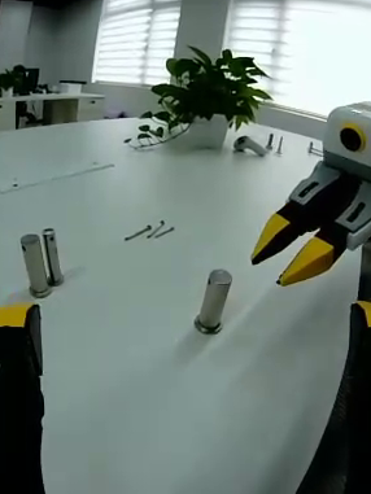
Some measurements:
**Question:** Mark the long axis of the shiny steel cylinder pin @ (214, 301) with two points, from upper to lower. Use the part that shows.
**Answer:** (223, 269) and (204, 333)

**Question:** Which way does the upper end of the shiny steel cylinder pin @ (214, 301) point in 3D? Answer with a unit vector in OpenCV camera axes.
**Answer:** (0.15, -0.83, -0.54)

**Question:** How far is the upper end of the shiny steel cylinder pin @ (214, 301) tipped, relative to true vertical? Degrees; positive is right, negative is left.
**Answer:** 1

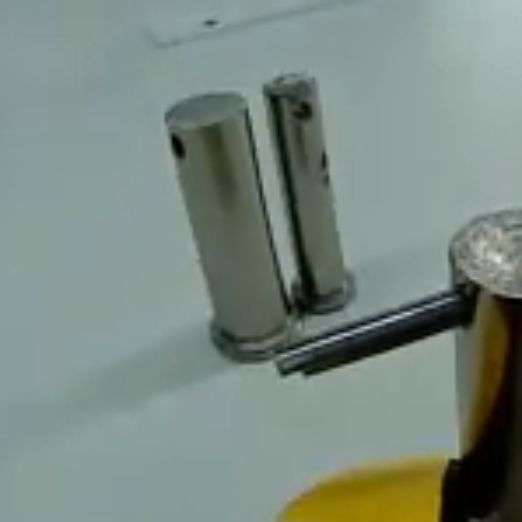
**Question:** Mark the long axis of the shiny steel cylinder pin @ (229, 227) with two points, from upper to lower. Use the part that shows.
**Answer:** (204, 94) and (261, 358)

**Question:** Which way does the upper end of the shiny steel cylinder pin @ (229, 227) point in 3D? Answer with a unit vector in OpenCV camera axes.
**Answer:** (-0.17, -0.82, -0.55)

